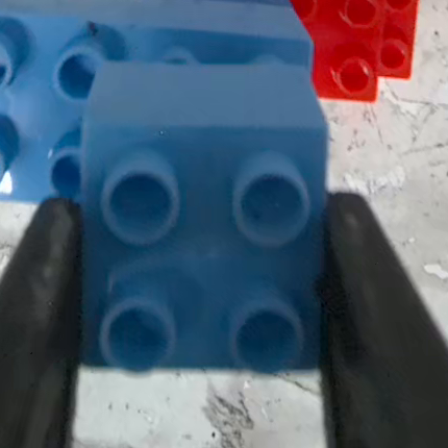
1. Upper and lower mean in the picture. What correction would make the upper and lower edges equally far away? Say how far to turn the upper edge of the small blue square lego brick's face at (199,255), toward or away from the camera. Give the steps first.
Normal (right, down, forward): (0.11, 0.43, -0.90)
Result: turn it 28° away from the camera
